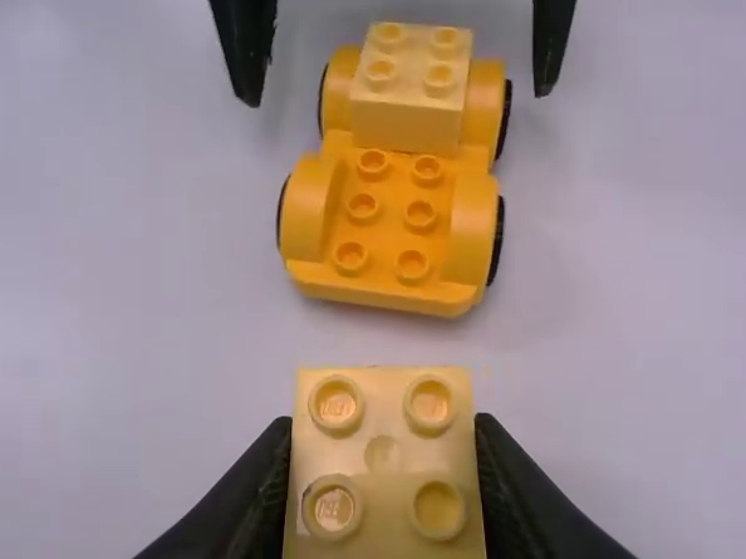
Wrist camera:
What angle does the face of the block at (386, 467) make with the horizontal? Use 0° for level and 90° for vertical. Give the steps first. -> Normal (right, down, forward): (0.00, -0.42, -0.91)
Up: (-0.04, -0.47, -0.88)
Result: 4°
